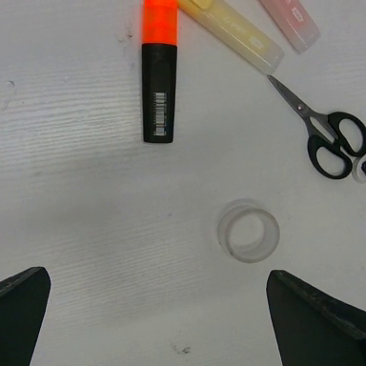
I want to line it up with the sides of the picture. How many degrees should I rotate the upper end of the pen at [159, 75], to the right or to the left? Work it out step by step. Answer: Ends: upper [159, 0]; lower [158, 142]
Result: 0°
